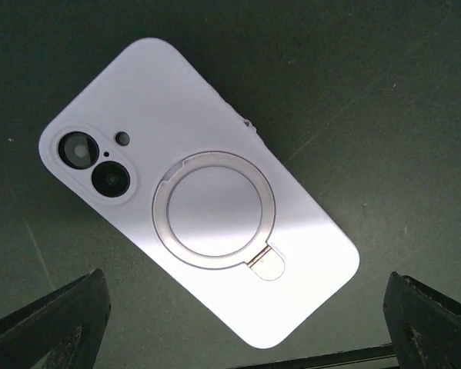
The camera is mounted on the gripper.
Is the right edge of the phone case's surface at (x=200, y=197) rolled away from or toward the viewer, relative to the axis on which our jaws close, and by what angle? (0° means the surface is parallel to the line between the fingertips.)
6° away from the viewer.

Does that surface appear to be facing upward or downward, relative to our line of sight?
Downward.

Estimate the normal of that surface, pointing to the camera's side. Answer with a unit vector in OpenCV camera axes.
x=0.04, y=0.18, z=-0.98

